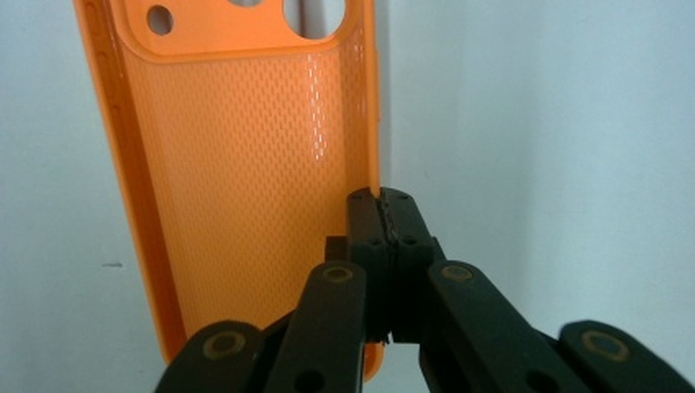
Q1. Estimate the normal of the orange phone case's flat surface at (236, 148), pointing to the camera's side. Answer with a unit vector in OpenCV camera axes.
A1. [0.06, 0.25, -0.97]

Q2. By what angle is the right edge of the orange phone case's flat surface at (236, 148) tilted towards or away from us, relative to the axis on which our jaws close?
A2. 3 degrees away

